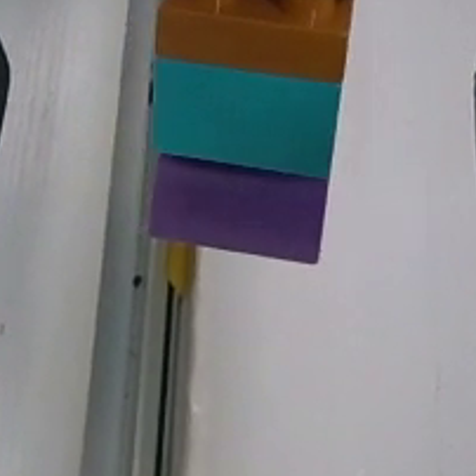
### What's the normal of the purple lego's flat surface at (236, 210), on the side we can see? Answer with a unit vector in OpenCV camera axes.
x=-0.14, y=0.60, z=-0.79

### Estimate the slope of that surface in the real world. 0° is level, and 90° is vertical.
62°

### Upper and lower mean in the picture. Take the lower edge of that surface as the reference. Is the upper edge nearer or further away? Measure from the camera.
nearer

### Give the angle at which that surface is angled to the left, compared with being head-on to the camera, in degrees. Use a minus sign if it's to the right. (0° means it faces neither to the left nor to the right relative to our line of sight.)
10

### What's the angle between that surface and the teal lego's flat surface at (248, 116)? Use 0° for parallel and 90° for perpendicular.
0°

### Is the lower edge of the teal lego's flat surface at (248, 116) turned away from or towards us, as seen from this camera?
away

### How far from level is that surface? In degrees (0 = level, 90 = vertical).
63°

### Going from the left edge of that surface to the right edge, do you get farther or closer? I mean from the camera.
closer

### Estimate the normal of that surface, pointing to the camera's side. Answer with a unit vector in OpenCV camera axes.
x=-0.14, y=0.60, z=-0.78

